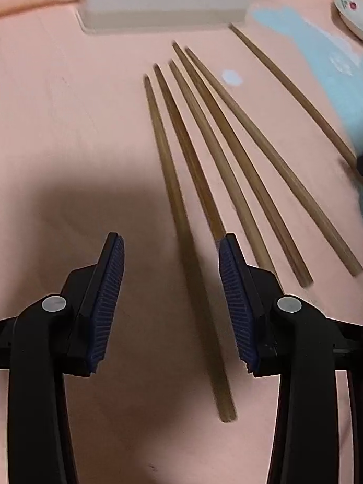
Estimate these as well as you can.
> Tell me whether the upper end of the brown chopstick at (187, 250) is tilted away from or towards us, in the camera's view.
away
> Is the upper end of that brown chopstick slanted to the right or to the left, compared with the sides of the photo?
left
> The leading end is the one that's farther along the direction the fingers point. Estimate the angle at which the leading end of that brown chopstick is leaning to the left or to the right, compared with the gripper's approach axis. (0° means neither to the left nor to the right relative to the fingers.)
14° left
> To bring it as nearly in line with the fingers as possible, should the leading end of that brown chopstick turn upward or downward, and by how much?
turn it 37° down
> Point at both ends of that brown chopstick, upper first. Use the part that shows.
(146, 75) and (228, 422)
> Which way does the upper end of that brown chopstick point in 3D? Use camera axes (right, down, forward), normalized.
x=-0.21, y=-0.90, z=0.38
